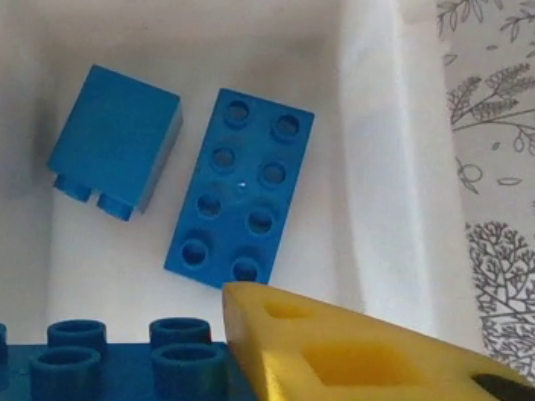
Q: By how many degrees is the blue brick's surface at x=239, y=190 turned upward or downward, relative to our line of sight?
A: Upward by 6 degrees.
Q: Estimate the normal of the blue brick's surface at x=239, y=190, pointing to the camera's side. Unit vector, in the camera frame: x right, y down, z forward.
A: x=0.09, y=-0.09, z=-0.99
